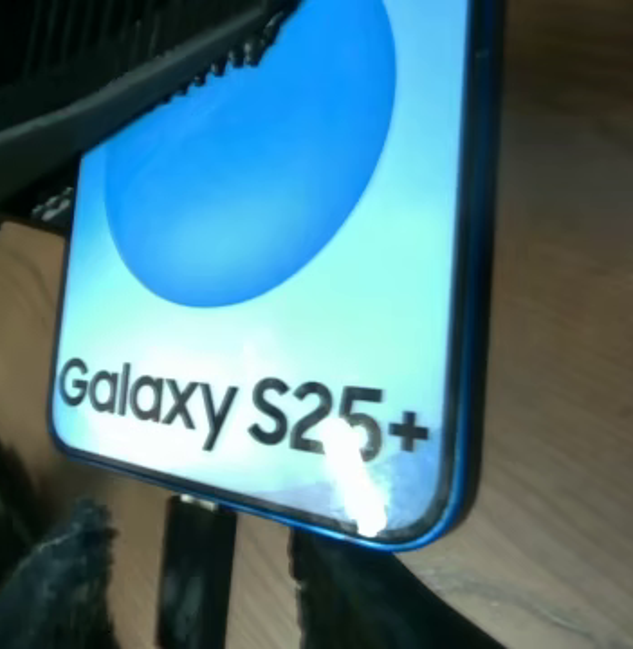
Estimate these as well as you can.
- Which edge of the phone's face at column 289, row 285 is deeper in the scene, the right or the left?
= Left.
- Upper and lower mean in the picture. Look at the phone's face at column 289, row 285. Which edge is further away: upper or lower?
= Upper.
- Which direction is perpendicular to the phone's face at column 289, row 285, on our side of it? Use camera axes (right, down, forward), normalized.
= x=-0.47, y=-0.11, z=-0.87
